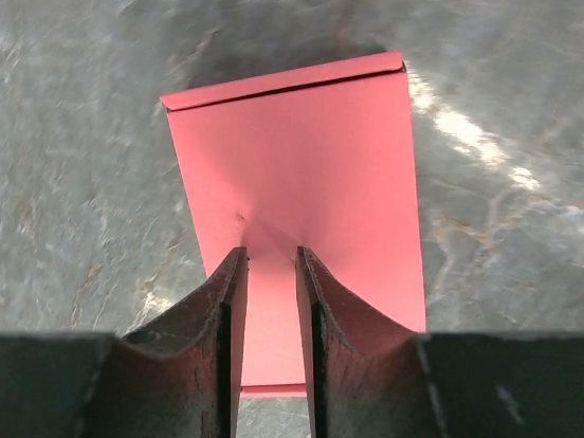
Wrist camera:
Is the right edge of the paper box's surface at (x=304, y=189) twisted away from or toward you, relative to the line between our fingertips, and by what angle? 8 degrees toward
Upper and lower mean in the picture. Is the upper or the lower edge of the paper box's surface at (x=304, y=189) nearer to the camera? upper
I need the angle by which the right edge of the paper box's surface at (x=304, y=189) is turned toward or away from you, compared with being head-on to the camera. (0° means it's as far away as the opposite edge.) 4 degrees toward
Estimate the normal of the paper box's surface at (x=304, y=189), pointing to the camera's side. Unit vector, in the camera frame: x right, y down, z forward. [-0.09, 0.37, -0.92]
